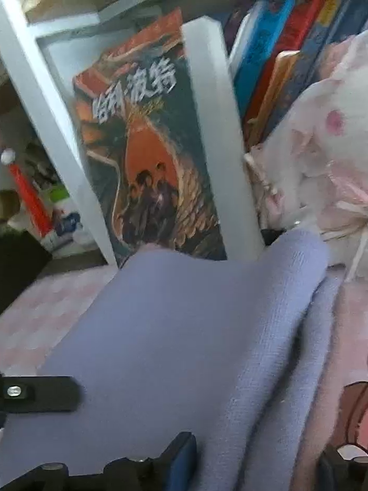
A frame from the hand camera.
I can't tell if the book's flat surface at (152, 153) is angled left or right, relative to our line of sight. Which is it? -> Left
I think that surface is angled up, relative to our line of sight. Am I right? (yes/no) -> No
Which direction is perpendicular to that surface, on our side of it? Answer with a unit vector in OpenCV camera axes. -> x=-0.70, y=0.31, z=-0.65
